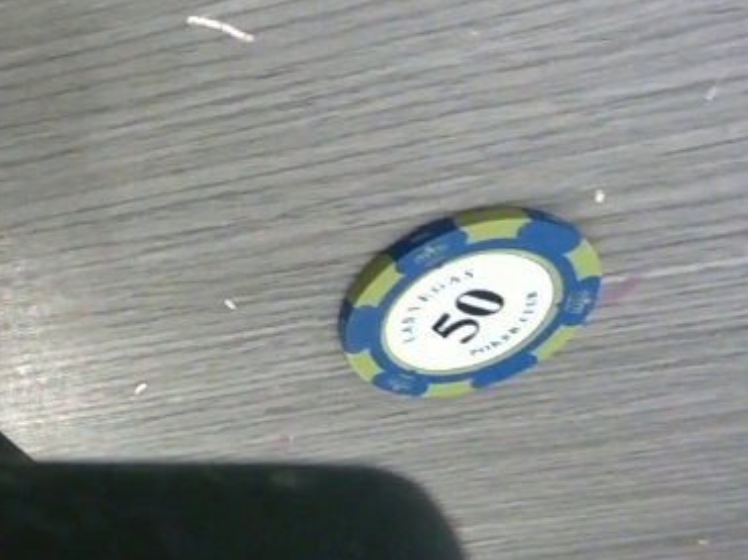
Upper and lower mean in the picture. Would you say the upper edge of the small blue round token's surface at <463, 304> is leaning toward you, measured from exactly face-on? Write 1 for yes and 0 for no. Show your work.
Normal (right, down, forward): (0.38, 0.64, -0.67)
Result: 1
